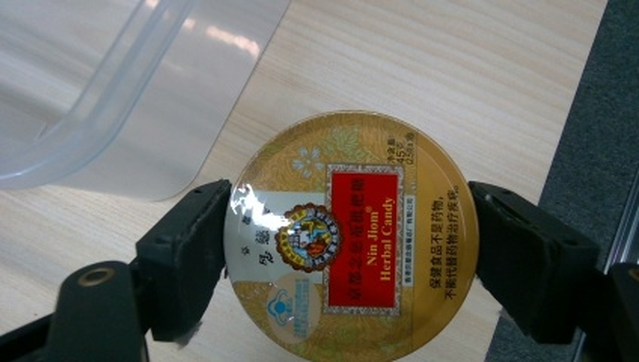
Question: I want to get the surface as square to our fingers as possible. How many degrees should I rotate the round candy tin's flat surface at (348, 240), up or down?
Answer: Turn it down by 22 deg.

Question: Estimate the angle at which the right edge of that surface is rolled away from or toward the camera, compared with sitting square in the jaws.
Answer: Away by 1 deg.

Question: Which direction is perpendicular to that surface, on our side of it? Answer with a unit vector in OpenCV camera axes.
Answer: x=0.02, y=-0.08, z=-1.00

